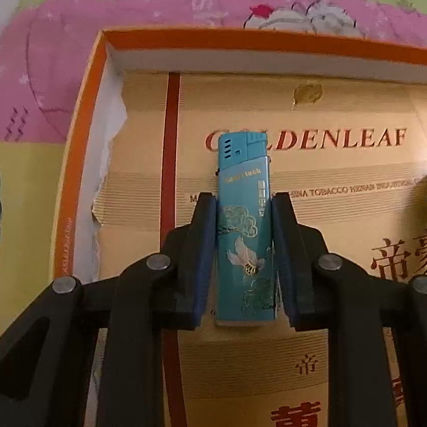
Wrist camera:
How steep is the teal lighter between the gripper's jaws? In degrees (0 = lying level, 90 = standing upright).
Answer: 2 deg.
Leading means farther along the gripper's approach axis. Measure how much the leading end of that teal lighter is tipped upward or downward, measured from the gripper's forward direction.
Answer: Up by 40 deg.
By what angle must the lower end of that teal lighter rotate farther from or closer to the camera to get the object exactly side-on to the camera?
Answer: Turn it farther from the camera by 17 deg.
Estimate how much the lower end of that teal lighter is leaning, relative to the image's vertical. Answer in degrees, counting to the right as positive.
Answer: 0
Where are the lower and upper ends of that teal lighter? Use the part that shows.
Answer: (244, 325) and (244, 131)
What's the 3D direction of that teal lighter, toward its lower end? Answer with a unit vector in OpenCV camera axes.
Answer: [-0.04, 0.95, -0.31]
